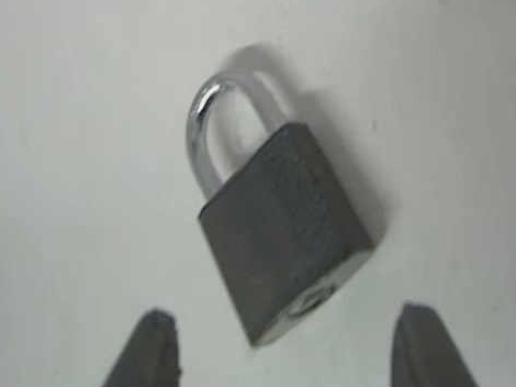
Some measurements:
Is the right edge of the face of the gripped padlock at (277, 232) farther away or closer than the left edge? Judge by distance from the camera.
Closer
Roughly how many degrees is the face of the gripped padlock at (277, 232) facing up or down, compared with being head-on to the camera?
6° down
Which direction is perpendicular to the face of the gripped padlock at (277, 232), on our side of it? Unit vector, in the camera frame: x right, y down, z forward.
(-0.72, 0.03, -0.69)
